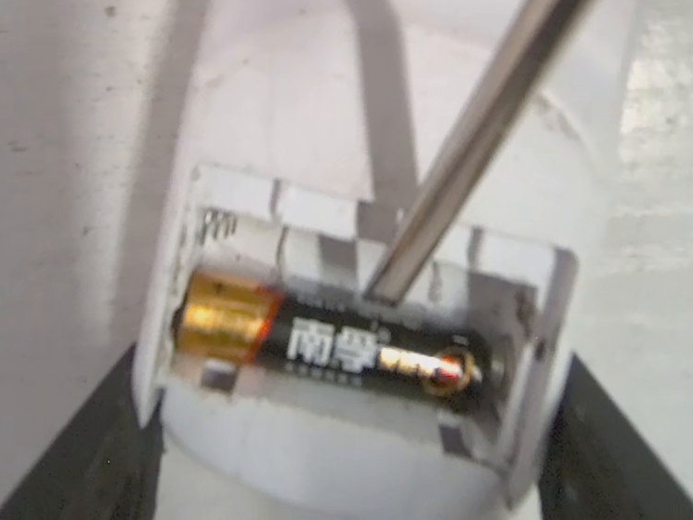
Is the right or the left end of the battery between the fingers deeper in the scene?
Right.
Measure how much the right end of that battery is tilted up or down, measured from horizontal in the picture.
14° down.
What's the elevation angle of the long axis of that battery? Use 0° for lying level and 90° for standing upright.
3°.
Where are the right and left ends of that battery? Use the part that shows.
(492, 383) and (178, 304)
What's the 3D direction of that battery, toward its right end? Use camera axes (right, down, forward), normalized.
(0.96, 0.21, 0.19)
